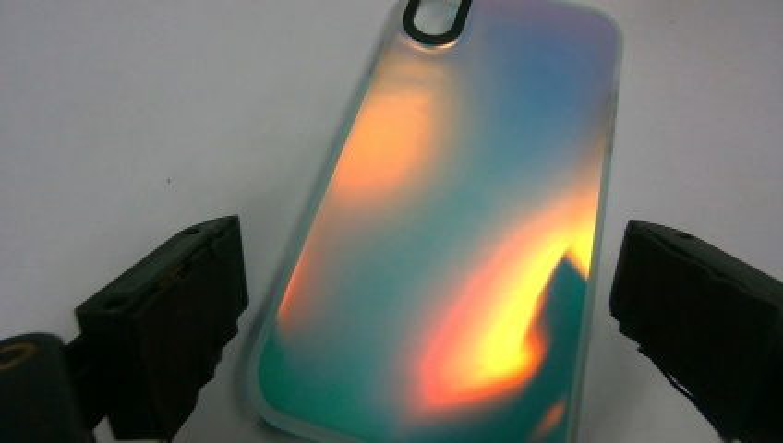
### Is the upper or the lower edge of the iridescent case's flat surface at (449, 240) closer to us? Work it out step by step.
Normal (right, down, forward): [0.04, -0.36, -0.93]
Result: Lower

